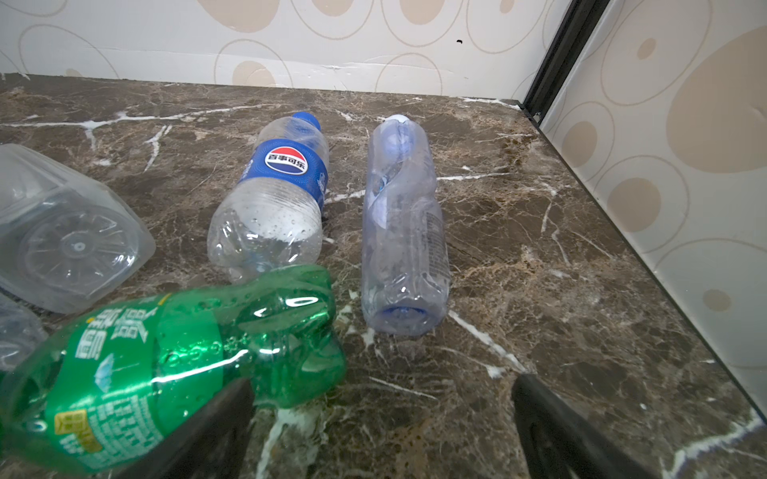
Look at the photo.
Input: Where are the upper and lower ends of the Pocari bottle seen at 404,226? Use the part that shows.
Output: 400,114 and 408,335
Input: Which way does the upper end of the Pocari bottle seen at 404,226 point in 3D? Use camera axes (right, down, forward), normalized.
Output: (0.01, -0.81, 0.58)
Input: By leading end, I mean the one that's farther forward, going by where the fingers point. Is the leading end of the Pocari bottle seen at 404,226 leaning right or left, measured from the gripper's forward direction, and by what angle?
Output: Right by 2 deg.
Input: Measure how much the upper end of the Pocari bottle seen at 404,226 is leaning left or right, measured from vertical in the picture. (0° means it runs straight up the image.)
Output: Left by 2 deg.
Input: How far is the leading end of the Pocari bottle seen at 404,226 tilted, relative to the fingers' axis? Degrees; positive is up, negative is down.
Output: 27
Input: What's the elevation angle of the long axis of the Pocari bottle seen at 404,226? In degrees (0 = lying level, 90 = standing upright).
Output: 3 deg.
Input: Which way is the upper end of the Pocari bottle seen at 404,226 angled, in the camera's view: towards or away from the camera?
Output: Away.
